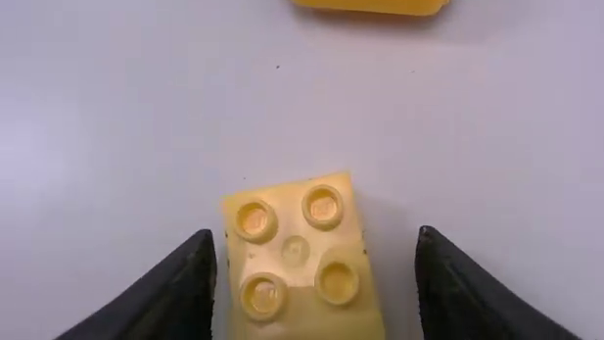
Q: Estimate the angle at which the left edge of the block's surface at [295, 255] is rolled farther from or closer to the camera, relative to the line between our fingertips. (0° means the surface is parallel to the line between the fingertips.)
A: farther by 2 degrees
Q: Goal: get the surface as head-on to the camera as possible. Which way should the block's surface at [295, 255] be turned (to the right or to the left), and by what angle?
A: turn it right by 5 degrees
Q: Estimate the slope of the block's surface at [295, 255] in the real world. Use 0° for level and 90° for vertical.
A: 4 degrees
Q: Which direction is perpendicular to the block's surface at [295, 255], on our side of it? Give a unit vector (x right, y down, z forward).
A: x=-0.07, y=-0.25, z=-0.97
